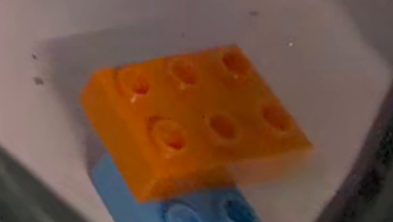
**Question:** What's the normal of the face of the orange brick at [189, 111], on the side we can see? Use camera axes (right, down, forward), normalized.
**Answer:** [0.34, -0.51, -0.79]

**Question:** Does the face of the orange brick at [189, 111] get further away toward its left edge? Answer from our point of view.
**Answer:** no

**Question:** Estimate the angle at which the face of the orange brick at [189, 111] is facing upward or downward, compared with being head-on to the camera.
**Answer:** up by 33 deg

